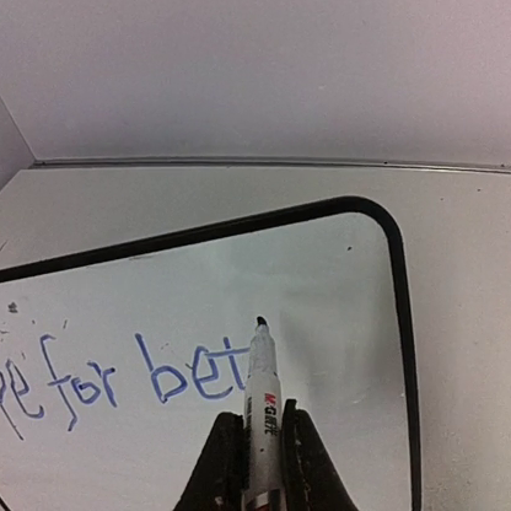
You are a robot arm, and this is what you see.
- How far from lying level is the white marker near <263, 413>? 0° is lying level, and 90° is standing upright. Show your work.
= Ends: upper <262, 317>; lower <265, 510>
Axis, lower to upper (right, down, forward): [0.01, -0.22, 0.98]
Up: [-0.23, -0.67, -0.70]
Result: 33°
